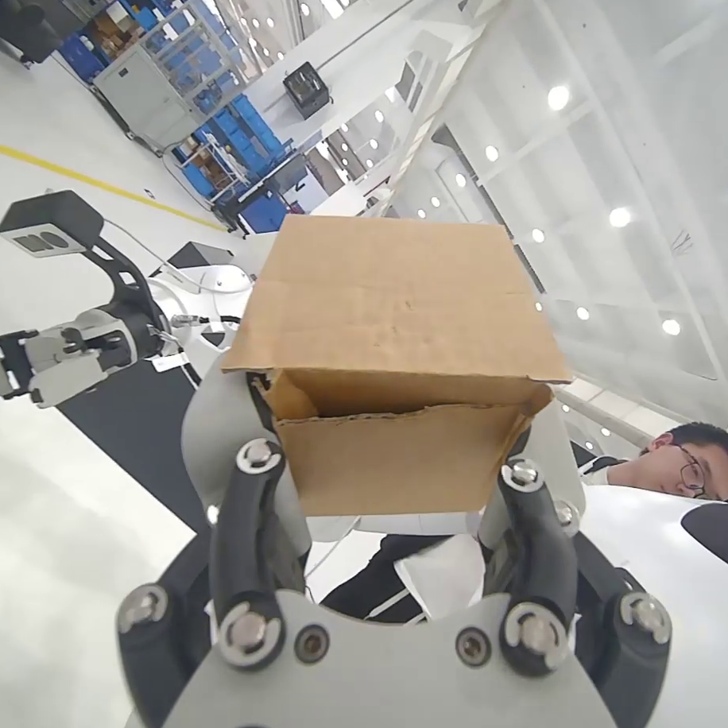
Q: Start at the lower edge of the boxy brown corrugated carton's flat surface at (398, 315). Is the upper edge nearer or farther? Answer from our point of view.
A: Farther.
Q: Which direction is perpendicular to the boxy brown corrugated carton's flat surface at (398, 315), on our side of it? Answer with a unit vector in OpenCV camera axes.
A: [-0.02, -0.67, -0.74]
